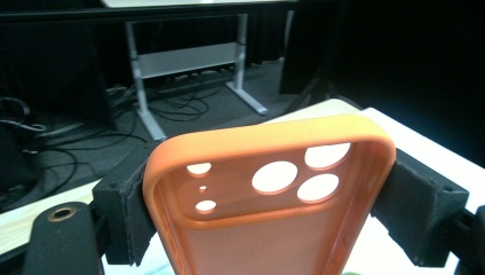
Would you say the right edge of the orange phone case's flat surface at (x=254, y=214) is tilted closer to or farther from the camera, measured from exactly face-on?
farther
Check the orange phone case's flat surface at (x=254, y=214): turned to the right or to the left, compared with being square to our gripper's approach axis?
right
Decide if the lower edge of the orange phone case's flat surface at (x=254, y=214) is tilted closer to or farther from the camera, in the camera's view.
farther
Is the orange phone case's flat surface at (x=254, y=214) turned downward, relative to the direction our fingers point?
yes
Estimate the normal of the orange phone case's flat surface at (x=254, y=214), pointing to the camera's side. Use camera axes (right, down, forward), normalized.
x=0.14, y=0.53, z=-0.83
